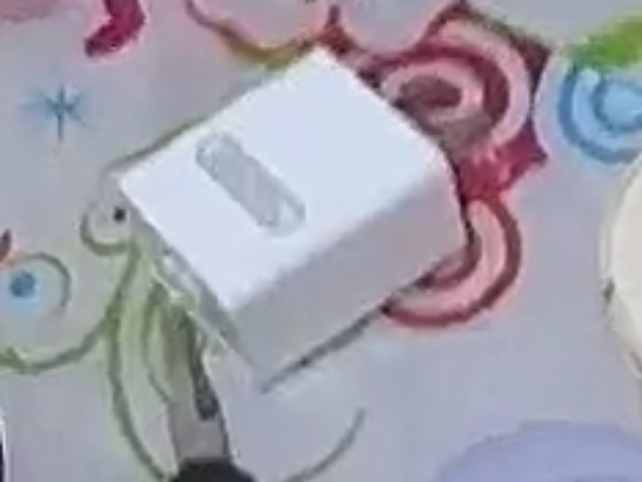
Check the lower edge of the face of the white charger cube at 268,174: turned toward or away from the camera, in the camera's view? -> Toward
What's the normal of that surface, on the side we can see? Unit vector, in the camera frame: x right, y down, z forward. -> [-0.21, -0.61, -0.76]
